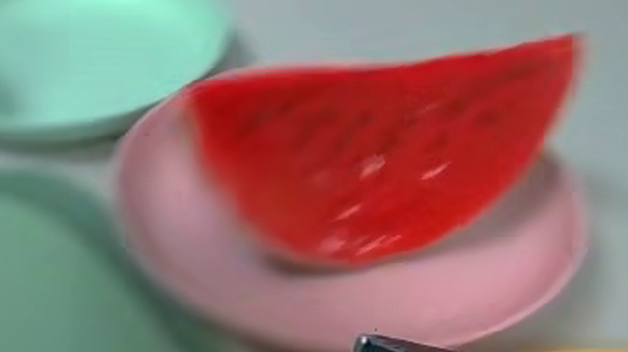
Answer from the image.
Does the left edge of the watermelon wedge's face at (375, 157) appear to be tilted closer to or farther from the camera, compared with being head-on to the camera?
Closer.
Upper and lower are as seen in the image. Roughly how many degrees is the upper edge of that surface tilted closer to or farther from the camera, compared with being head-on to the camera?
12 degrees closer.
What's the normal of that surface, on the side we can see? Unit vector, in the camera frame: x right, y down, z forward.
(0.36, 0.20, -0.91)
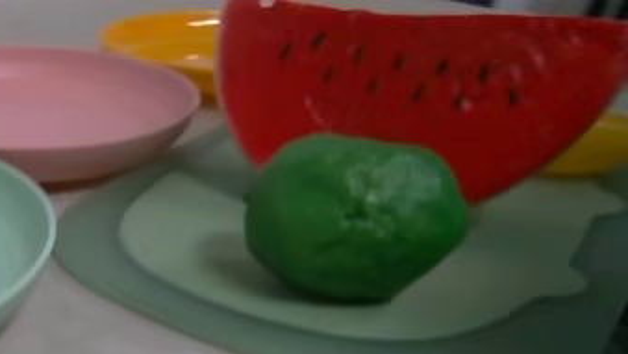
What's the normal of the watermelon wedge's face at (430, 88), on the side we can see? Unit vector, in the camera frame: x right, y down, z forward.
(-0.13, -0.18, -0.98)
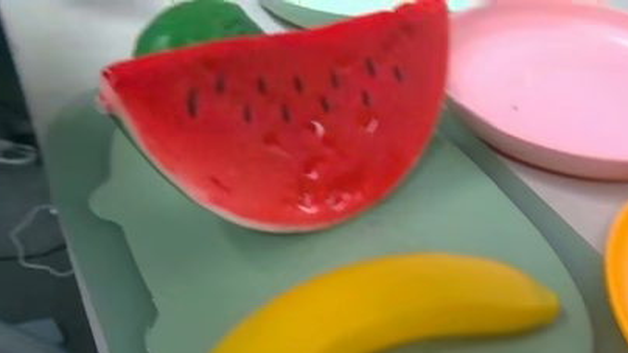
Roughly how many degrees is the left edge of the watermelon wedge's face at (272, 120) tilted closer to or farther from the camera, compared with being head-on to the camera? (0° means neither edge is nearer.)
25 degrees closer.
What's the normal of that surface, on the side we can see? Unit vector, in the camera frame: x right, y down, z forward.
(0.47, 0.07, -0.88)
